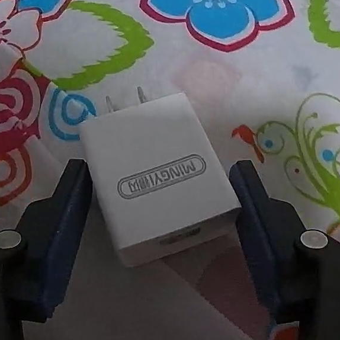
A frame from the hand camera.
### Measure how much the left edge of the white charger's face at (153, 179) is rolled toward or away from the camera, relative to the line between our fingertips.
Away from the camera by 4°.

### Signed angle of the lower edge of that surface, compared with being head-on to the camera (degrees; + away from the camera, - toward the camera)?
-21

